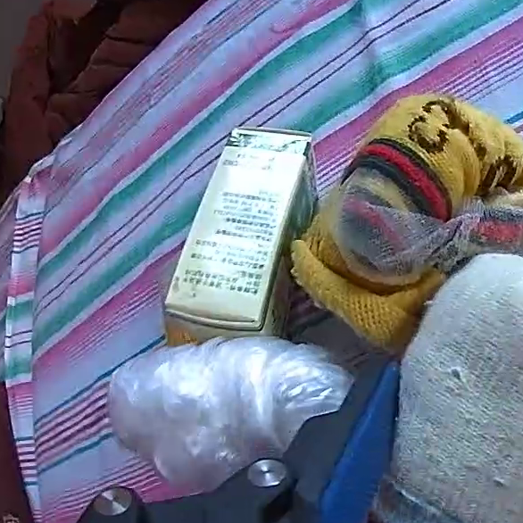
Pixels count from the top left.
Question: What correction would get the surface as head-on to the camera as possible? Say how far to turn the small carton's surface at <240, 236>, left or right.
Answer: turn it right by 14°

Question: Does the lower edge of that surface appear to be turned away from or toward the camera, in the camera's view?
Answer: toward

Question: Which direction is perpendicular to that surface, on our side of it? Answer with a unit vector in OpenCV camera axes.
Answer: x=-0.18, y=-0.48, z=-0.86

